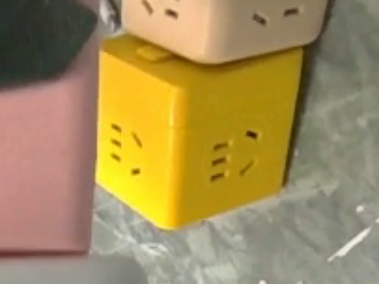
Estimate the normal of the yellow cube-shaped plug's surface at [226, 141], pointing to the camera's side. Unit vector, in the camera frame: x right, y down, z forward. x=0.63, y=0.34, z=-0.70
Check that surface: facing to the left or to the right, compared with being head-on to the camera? Right.
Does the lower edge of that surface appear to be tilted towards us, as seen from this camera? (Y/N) N
